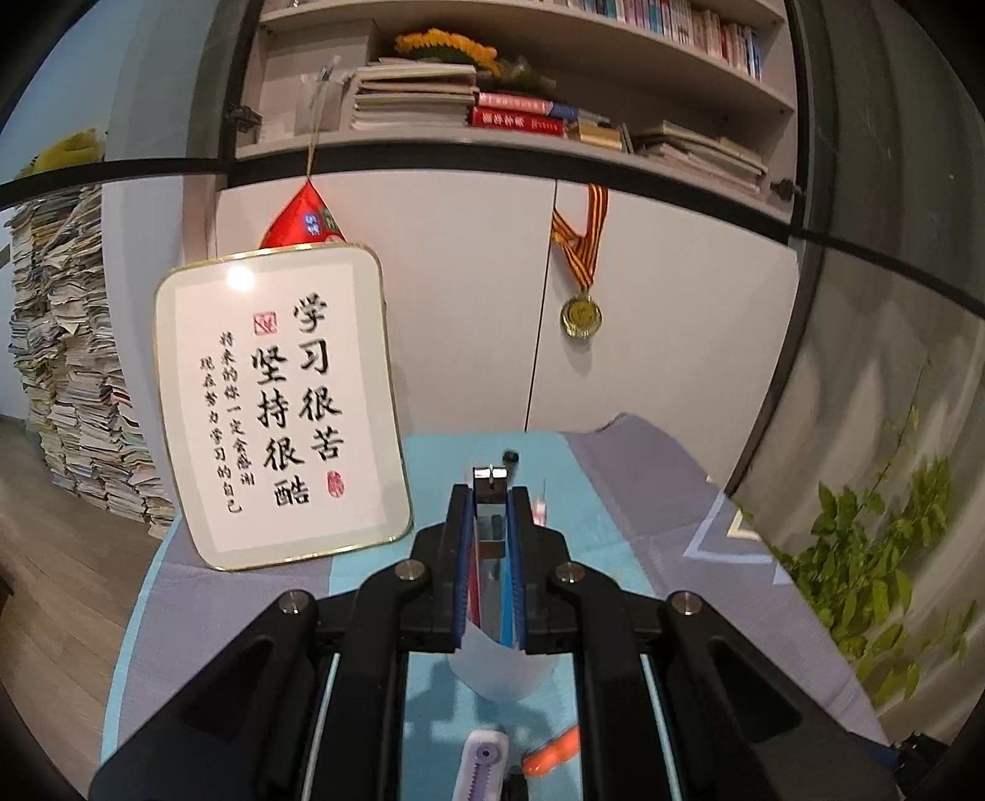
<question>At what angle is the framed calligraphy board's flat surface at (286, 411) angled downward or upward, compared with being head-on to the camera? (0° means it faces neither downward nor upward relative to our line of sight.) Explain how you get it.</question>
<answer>Normal (right, down, forward): x=0.43, y=0.04, z=-0.90
Result: downward by 4 deg</answer>
